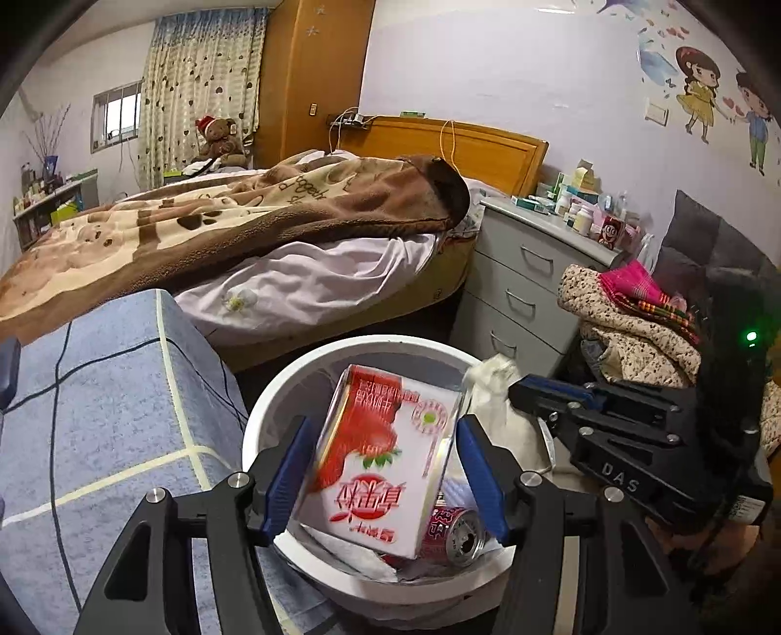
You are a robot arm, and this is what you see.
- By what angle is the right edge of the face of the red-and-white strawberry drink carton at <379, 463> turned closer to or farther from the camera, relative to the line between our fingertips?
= Closer to the camera by 6 deg
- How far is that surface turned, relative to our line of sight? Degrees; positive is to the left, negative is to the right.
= 7
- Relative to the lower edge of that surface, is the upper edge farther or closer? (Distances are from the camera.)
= Farther
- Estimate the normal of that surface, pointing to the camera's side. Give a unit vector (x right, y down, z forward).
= [-0.08, -0.65, -0.75]
